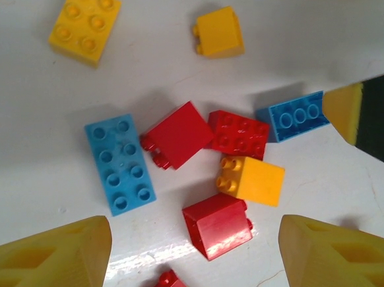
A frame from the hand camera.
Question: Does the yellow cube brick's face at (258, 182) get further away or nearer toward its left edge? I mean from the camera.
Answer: Nearer

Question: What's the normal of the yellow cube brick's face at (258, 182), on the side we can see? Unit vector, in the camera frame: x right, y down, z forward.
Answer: (0.36, -0.01, -0.93)

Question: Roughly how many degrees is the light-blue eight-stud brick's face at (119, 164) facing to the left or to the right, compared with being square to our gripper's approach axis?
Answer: Right by 25°

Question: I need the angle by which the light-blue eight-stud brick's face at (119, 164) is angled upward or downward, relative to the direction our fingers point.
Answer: Up by 26°

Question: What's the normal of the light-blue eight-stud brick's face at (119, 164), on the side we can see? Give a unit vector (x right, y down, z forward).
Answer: (0.38, 0.02, -0.93)

